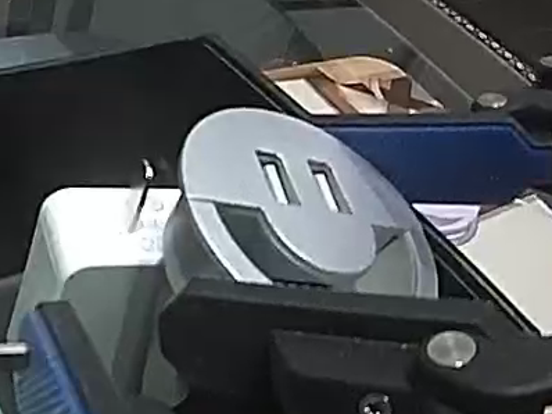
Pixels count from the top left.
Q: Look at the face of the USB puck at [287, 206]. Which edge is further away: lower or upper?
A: upper
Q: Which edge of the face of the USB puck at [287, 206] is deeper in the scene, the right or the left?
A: right
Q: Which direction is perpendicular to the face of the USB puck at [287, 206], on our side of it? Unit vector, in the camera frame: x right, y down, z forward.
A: (0.49, -0.67, -0.55)
